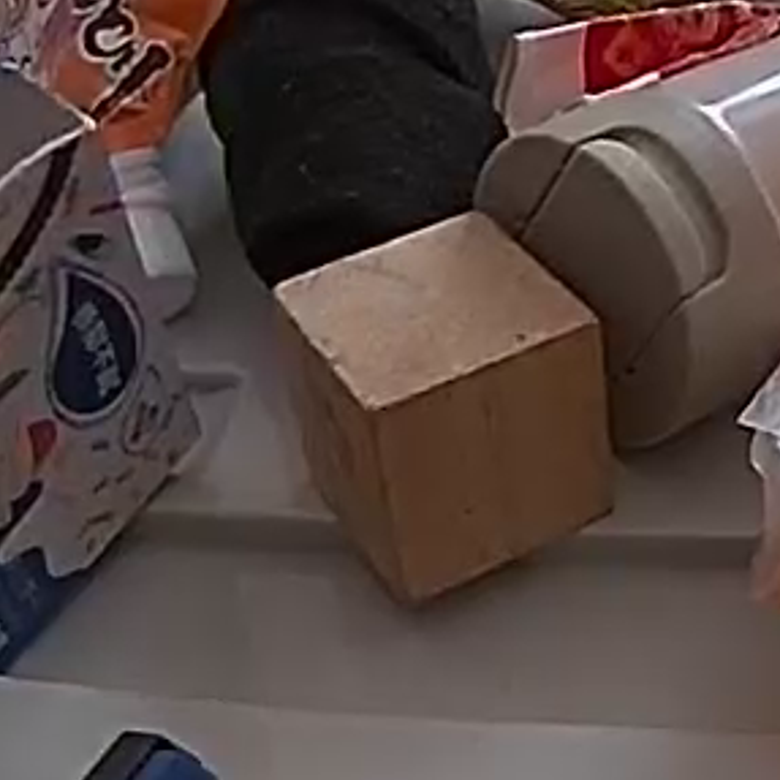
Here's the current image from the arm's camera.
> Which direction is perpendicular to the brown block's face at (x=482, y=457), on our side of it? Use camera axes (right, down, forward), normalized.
(0.40, 0.50, -0.77)
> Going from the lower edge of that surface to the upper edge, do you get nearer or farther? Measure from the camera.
nearer
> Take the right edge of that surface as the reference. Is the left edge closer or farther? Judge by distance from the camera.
closer
